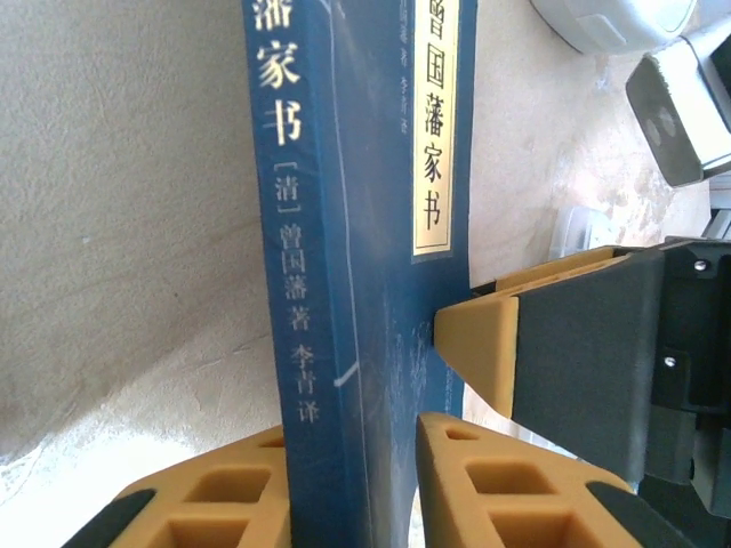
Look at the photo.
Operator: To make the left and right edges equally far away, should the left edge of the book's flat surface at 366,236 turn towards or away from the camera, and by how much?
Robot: turn it away from the camera by 69 deg
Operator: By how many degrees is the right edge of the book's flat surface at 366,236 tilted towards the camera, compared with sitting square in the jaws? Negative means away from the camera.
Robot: -70
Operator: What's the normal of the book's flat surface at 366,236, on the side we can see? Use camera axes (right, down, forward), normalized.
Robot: [0.93, 0.01, -0.36]
